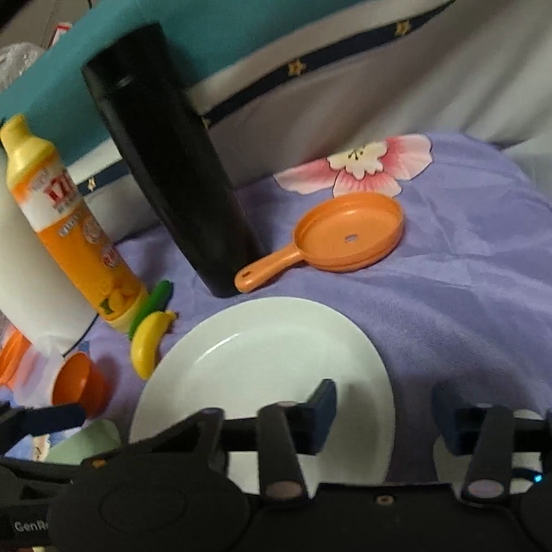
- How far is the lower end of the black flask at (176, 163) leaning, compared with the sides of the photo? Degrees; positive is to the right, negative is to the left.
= 23
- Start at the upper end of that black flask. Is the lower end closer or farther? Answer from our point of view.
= farther
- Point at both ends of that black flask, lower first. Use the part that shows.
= (239, 292) and (130, 31)
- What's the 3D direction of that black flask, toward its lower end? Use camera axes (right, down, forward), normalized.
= x=0.34, y=0.74, z=0.58
